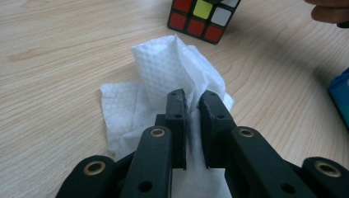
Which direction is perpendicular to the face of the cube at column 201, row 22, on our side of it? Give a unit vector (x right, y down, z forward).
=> x=-0.25, y=0.76, z=-0.60
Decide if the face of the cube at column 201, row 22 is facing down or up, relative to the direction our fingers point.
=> down
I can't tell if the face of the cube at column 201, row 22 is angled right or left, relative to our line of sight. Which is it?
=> left
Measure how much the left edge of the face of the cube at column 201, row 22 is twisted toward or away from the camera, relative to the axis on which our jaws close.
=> 14 degrees away
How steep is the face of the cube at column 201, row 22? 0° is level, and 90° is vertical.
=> 89 degrees
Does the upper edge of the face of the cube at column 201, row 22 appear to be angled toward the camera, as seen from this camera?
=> yes
